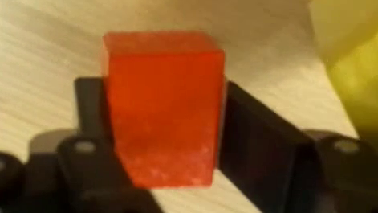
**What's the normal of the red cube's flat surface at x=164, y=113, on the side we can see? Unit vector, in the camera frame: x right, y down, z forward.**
(0.25, 0.38, -0.89)

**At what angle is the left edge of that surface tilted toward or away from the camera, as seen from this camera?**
toward by 13 degrees

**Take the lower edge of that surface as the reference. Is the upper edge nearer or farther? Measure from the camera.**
nearer

